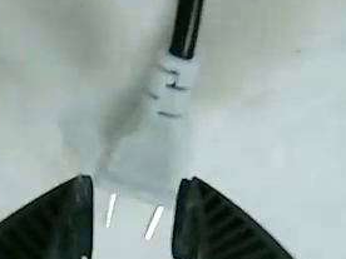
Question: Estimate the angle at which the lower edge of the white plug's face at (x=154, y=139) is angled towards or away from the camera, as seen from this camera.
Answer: 36° away from the camera.

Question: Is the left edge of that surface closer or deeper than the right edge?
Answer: Deeper.

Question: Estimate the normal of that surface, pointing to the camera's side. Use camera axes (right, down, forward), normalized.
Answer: x=-0.20, y=0.56, z=-0.81

